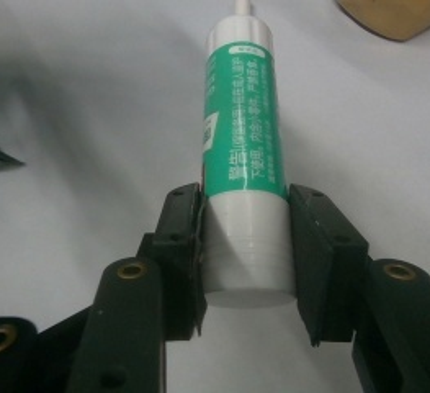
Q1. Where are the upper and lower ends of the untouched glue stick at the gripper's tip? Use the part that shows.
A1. x=234, y=1 and x=248, y=307

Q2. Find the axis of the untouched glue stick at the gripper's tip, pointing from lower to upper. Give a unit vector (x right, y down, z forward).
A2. [0.00, -0.89, 0.45]

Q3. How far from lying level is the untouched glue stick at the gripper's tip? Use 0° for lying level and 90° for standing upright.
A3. 1 degree.

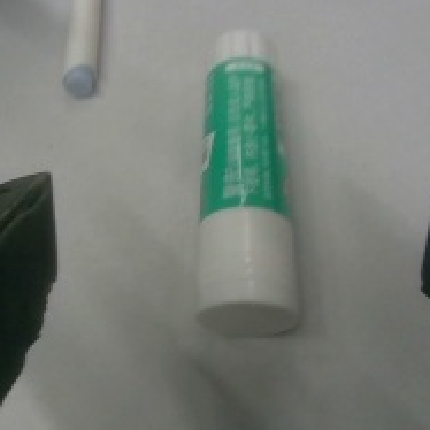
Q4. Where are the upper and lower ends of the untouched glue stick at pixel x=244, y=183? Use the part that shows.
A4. x=242, y=30 and x=245, y=336

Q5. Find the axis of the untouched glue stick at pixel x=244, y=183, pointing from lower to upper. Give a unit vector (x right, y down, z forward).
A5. [0.03, -0.87, 0.49]

